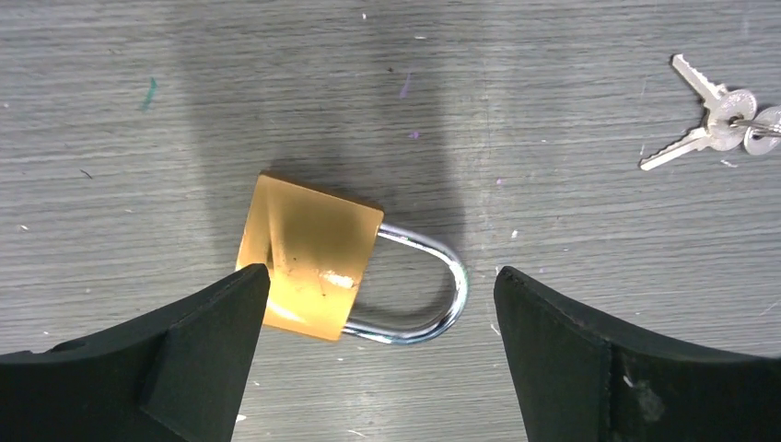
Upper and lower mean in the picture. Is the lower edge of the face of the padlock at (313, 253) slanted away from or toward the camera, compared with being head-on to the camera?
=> Away.
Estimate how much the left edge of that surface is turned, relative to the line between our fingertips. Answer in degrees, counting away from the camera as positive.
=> -2
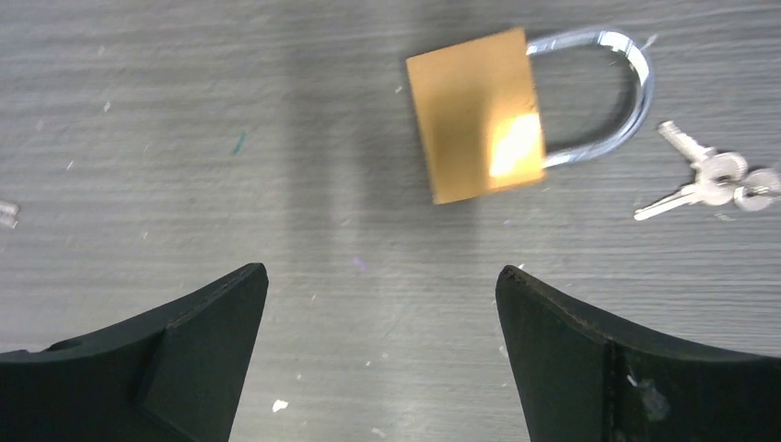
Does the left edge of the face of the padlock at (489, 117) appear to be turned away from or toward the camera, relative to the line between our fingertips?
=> Away.
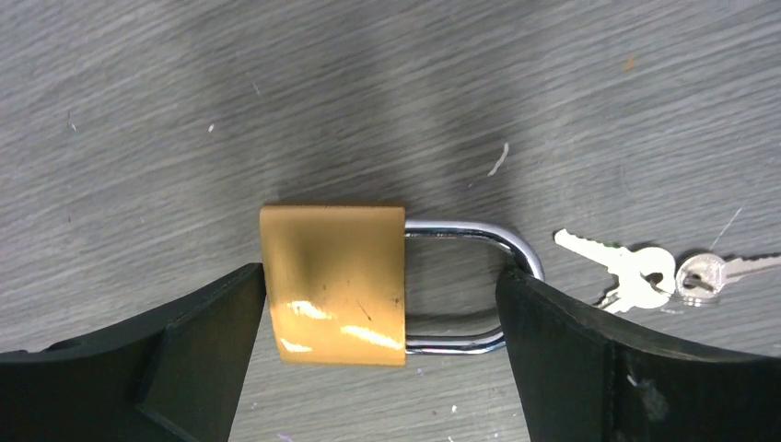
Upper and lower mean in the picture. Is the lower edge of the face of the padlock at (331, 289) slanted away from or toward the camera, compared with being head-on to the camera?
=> Away.
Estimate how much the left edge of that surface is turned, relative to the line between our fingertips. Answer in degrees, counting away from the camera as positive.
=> 4
